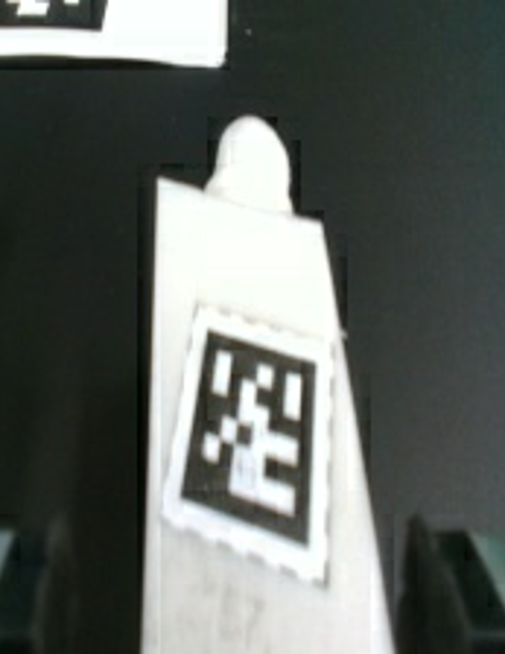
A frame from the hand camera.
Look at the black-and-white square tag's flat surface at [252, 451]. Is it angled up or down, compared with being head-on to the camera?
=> Up.
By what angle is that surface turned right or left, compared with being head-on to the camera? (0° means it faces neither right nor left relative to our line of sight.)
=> 5 degrees right.
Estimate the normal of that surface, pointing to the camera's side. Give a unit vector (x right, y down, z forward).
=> [0.07, -0.65, -0.76]
